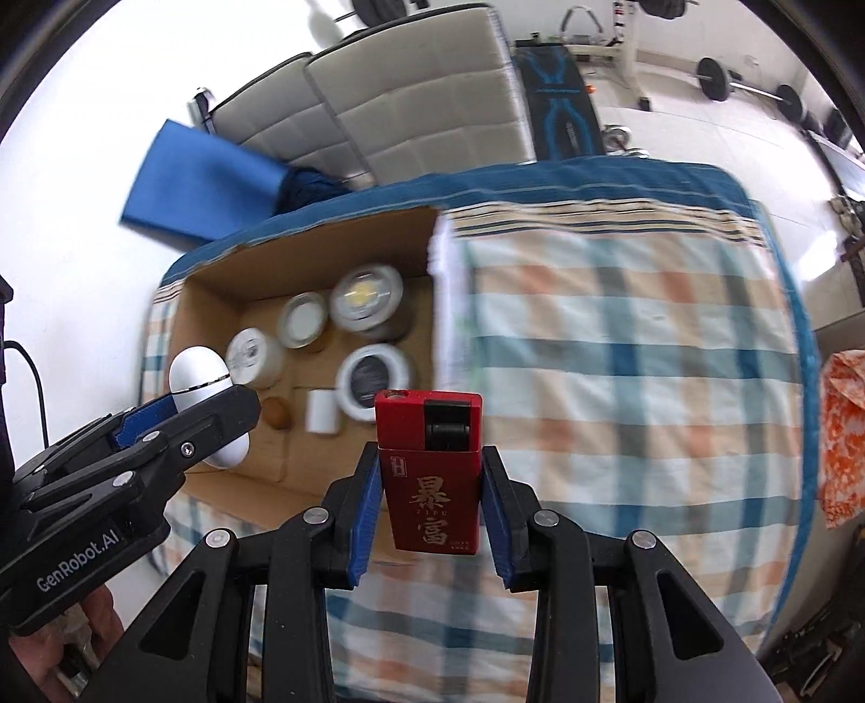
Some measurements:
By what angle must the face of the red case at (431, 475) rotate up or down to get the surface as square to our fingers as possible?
Turn it up by 1 deg.
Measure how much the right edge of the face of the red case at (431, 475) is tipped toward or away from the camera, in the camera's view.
Toward by 8 deg.
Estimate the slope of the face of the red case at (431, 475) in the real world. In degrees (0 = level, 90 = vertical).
29 deg.
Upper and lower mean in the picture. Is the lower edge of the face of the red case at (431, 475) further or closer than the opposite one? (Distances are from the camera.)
Further.
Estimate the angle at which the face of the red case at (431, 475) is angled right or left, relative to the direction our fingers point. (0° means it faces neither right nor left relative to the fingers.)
Left by 7 deg.
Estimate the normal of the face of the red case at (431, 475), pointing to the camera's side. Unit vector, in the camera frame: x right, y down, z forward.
[-0.11, 0.23, -0.97]
